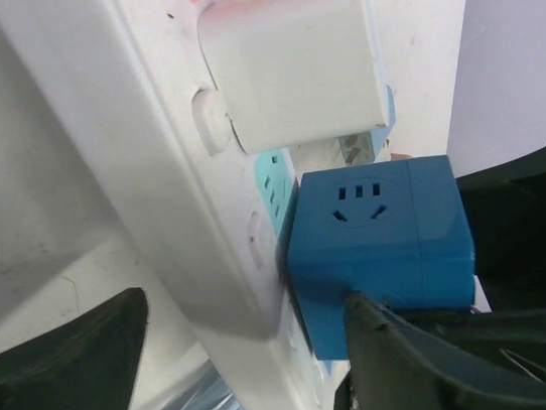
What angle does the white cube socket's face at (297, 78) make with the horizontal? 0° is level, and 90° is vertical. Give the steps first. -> Normal (right, down, forward): (-0.07, 0.57, -0.82)
Up: (0.83, 0.20, -0.52)
Result: 61 degrees
